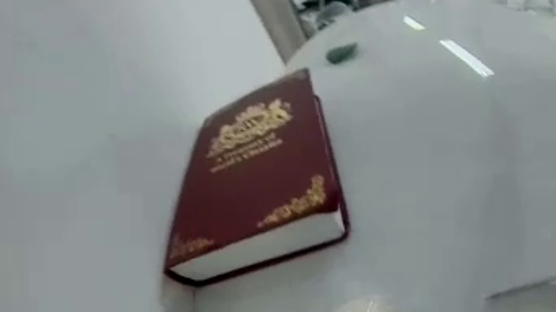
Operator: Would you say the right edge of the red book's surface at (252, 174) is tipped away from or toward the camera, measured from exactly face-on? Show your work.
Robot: Normal (right, down, forward): x=-0.45, y=-0.69, z=-0.56
Result: toward
